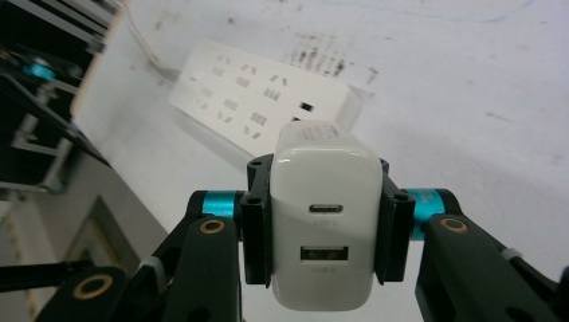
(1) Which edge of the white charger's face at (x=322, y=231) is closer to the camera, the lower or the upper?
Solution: The upper edge.
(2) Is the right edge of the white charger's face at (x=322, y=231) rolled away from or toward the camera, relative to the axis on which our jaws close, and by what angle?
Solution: Toward the camera by 2°.
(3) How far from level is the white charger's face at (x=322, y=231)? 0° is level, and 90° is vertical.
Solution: 42°.
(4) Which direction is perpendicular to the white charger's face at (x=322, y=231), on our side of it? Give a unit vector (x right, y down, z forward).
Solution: x=-0.03, y=0.28, z=-0.96
